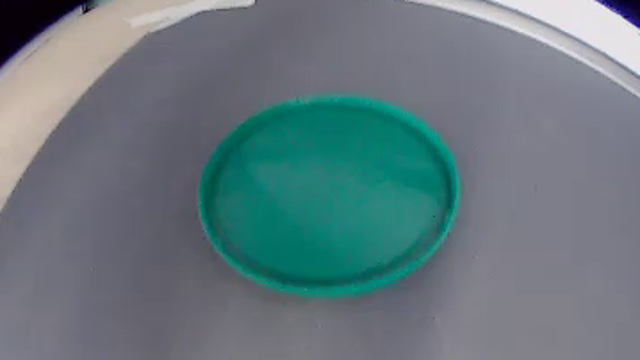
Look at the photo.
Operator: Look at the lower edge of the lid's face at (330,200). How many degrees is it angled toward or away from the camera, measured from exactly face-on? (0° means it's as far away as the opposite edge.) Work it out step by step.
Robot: Normal (right, down, forward): [-0.04, -0.52, -0.86]
Result: Toward by 28 degrees.
